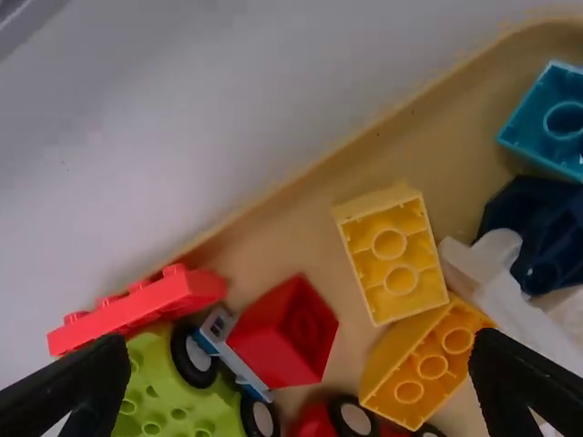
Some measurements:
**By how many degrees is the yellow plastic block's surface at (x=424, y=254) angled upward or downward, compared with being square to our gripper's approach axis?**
Upward by 9°.

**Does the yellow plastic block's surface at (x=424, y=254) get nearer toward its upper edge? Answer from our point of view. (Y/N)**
Y

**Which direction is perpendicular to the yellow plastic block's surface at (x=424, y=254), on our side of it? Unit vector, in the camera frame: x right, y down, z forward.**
x=-0.13, y=0.29, z=-0.95

